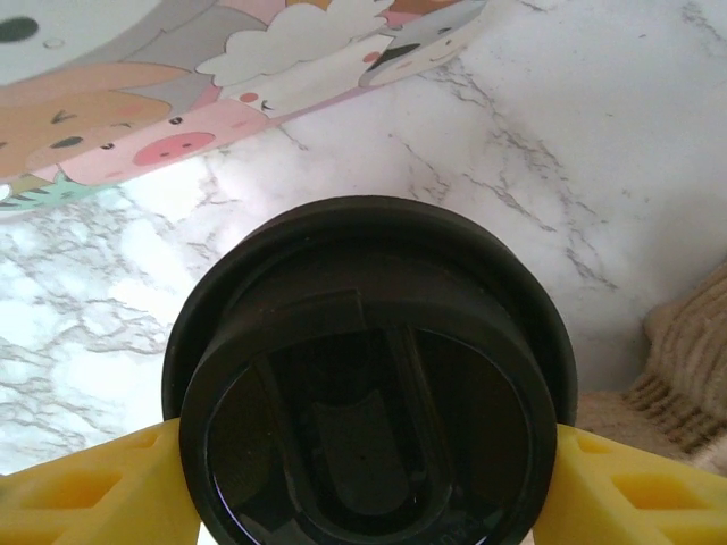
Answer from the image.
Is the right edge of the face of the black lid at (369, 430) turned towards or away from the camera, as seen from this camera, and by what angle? 0 deg
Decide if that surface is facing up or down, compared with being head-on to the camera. down
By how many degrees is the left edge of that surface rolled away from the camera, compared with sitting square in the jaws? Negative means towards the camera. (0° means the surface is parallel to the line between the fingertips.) 0
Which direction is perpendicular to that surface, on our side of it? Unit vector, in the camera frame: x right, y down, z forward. [-0.01, 0.27, -0.96]
